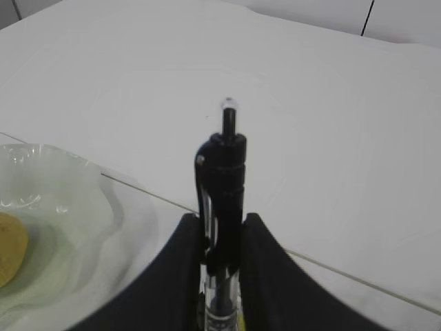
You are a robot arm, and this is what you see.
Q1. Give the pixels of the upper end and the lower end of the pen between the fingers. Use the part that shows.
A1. <222, 98> and <220, 330>

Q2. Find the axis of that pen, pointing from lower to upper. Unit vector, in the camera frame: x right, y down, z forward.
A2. x=0.00, y=-0.92, z=-0.38

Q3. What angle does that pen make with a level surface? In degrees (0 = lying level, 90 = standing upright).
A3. 67 deg.

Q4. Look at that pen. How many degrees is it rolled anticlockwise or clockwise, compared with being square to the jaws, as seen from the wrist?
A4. 0 deg.

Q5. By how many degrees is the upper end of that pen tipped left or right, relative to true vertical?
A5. 1 deg left.

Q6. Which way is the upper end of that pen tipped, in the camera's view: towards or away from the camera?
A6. Towards.

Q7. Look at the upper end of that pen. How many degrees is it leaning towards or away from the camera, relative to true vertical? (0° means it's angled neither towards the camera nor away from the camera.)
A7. 23 deg away.

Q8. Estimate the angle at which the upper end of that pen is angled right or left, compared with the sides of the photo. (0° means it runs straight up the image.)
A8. 0 deg.

